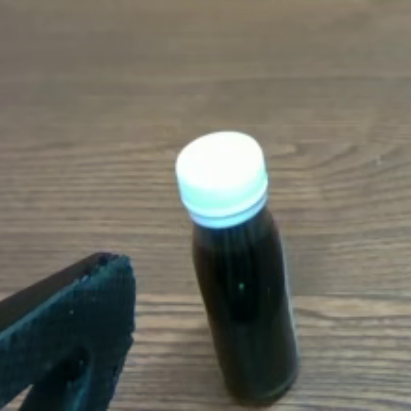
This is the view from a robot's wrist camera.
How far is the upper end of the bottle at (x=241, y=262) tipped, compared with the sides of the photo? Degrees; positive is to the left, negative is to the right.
11
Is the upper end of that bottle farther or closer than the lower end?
Closer
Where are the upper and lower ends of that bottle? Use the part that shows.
(x=215, y=133) and (x=269, y=402)
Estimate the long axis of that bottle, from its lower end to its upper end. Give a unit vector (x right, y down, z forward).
[-0.20, -0.84, -0.51]
